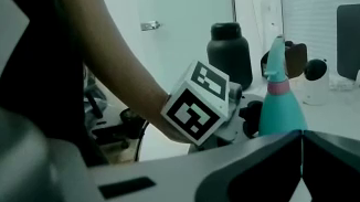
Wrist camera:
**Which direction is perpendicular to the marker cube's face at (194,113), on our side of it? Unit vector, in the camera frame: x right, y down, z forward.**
x=-0.49, y=0.44, z=-0.75

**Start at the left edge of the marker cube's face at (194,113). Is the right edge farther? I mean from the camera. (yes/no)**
no

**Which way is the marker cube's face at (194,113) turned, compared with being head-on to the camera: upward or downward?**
down

